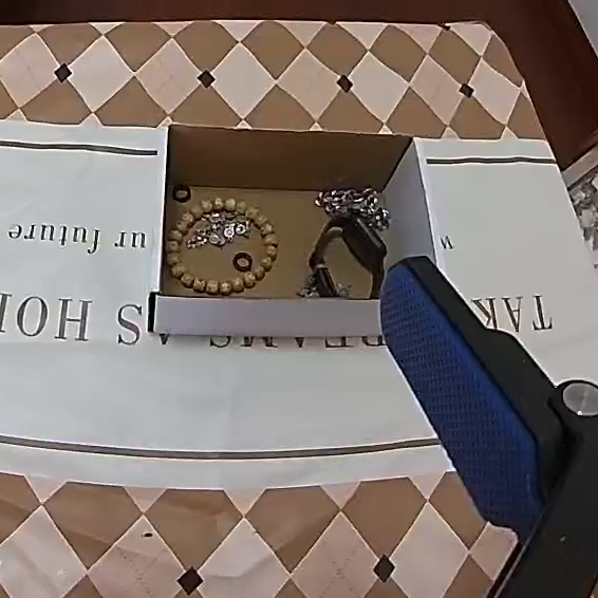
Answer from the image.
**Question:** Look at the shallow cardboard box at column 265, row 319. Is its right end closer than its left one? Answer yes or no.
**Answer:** no

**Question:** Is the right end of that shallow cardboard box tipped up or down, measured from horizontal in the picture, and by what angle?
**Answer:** 1° down

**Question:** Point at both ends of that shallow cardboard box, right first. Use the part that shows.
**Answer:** column 382, row 319 and column 148, row 314

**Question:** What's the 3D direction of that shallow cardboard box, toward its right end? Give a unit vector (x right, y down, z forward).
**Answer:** x=0.97, y=0.04, z=0.26

